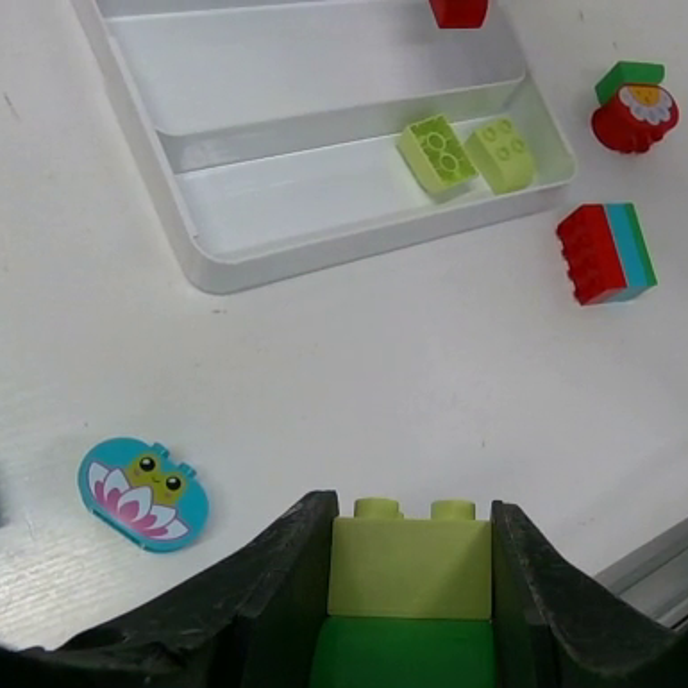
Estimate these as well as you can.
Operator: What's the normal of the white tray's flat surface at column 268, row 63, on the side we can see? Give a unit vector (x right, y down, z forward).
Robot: [0.29, -0.32, -0.90]
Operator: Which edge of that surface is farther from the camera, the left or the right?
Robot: right
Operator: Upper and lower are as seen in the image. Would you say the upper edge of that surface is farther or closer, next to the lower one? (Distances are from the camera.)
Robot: farther
